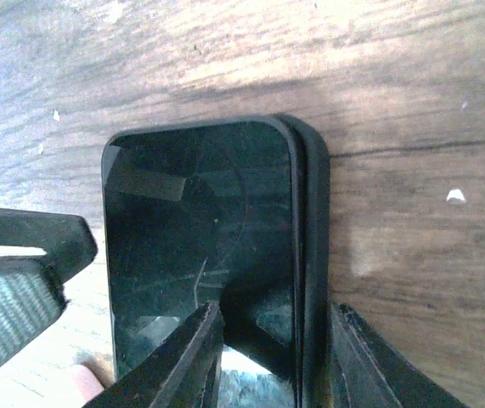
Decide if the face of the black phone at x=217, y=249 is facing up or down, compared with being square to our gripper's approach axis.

up

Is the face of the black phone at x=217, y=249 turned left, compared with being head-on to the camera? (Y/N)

Y

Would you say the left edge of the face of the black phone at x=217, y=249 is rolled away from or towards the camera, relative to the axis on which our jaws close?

away

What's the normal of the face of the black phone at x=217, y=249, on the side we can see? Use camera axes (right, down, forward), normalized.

(-0.51, 0.07, -0.86)

